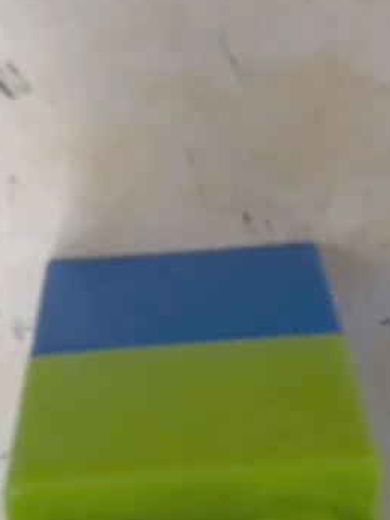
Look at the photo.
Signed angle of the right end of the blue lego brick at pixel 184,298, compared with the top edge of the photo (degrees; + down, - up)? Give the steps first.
Ends: right 337,285; left 31,311
Result: -5

